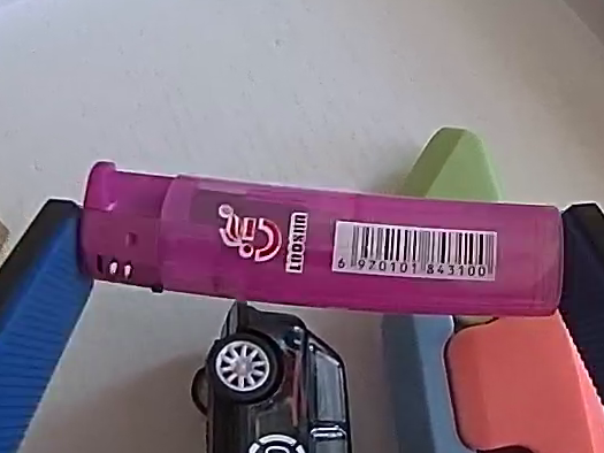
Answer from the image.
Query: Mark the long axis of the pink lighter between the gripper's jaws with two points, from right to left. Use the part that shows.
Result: (x=562, y=265) and (x=81, y=217)
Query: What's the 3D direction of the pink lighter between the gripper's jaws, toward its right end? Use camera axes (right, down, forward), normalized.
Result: (0.99, 0.11, -0.03)
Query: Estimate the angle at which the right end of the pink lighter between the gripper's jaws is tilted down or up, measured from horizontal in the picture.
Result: 6° down
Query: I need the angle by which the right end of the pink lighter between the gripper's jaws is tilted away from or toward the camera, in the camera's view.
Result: 0°
